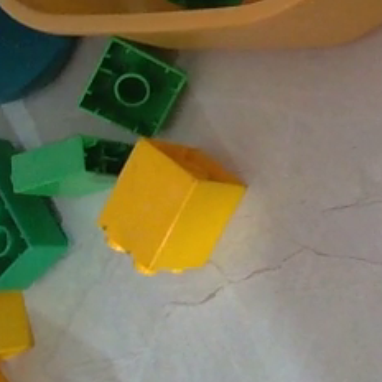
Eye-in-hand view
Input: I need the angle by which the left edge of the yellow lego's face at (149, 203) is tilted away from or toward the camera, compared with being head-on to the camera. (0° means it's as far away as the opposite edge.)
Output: 41° away from the camera
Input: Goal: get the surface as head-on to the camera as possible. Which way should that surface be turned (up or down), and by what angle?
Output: Turn it 4° down
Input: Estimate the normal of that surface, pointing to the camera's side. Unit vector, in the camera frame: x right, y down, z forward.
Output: x=-0.61, y=-0.07, z=-0.79
